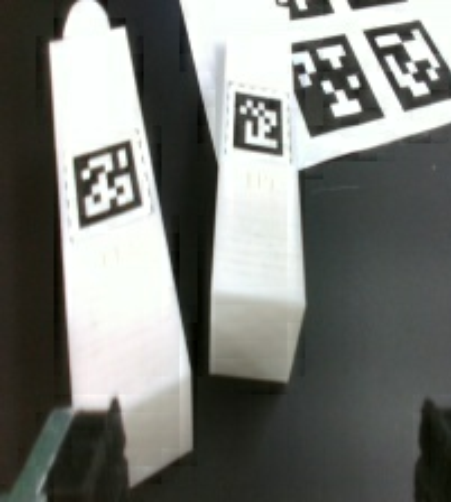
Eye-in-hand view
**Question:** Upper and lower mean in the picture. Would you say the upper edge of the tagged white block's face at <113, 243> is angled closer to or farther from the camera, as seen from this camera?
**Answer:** farther from the camera

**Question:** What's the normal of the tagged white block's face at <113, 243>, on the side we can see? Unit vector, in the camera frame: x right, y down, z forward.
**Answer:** x=0.03, y=-0.63, z=-0.78

